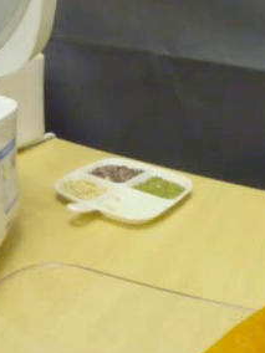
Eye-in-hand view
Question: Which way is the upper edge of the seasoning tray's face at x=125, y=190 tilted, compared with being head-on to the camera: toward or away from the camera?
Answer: Away from the camera.

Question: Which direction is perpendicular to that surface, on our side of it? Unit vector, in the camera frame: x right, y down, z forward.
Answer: [0.05, -0.91, -0.40]

